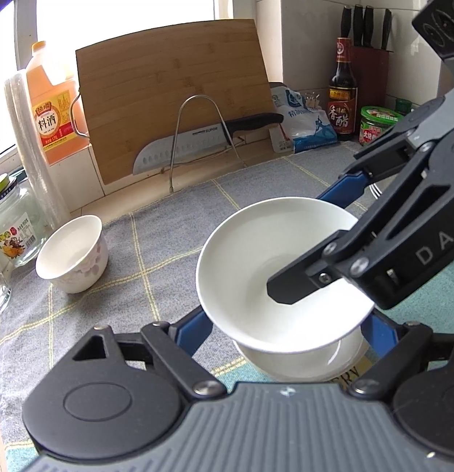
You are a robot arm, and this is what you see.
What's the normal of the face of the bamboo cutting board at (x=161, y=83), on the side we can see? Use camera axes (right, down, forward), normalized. x=0.41, y=0.22, z=-0.88
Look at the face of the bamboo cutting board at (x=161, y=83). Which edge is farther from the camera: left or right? The right edge.
